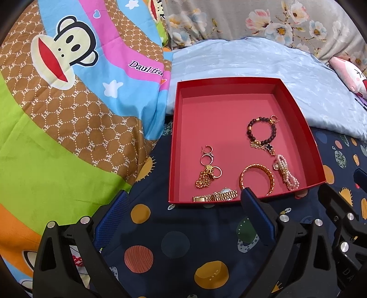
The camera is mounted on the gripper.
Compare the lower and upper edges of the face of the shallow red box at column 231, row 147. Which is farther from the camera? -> the upper edge
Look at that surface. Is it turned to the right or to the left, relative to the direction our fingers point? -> left
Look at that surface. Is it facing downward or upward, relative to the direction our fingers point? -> up
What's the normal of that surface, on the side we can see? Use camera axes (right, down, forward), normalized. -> [-0.19, -0.47, -0.86]
